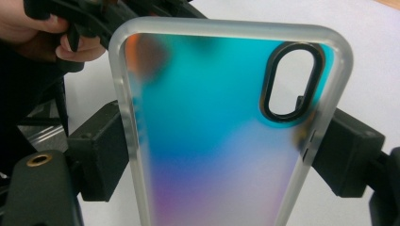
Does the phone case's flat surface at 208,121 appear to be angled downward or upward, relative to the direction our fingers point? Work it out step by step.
Normal (right, down, forward): x=-0.07, y=0.53, z=-0.85
Fingers: x=-0.01, y=-0.31, z=0.95
Result: Down

